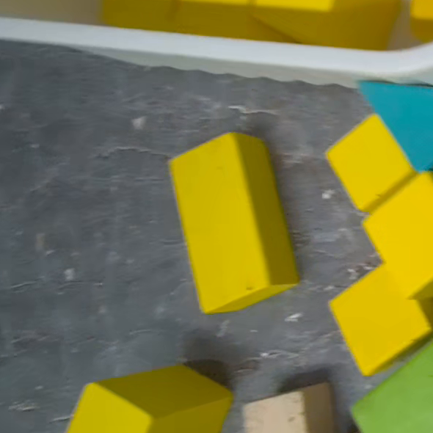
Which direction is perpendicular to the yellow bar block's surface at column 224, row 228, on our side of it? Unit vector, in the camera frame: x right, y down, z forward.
[-0.75, -0.10, -0.65]

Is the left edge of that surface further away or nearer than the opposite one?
Further away

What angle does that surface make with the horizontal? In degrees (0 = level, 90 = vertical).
1 deg

